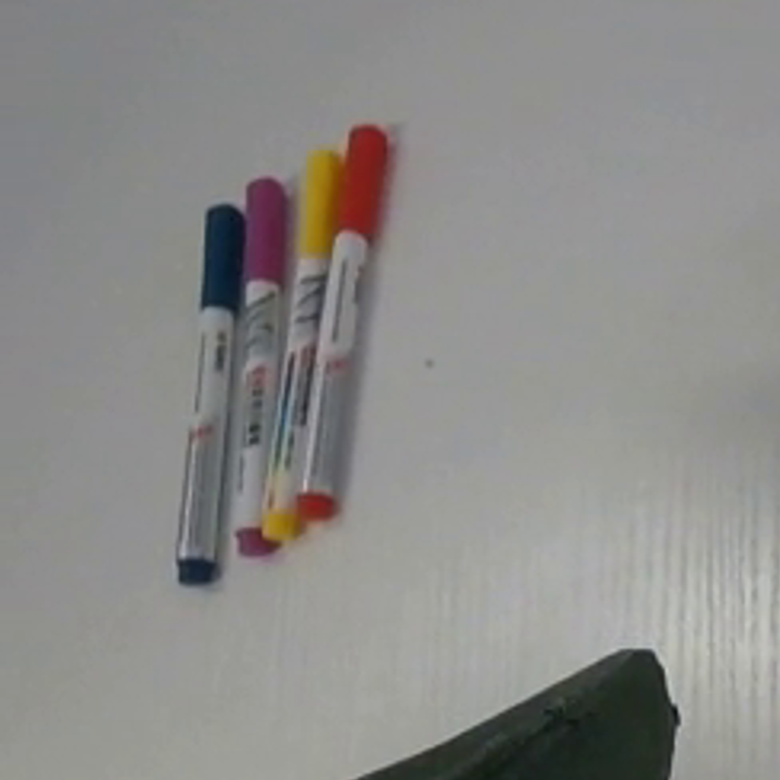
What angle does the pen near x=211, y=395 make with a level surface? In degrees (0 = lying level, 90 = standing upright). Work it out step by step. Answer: Ends: upper x=228, y=205; lower x=194, y=583
Axis, lower to upper (right, down, forward): [0.06, -0.92, 0.39]
Up: [-0.68, -0.34, -0.65]
Result: 1°
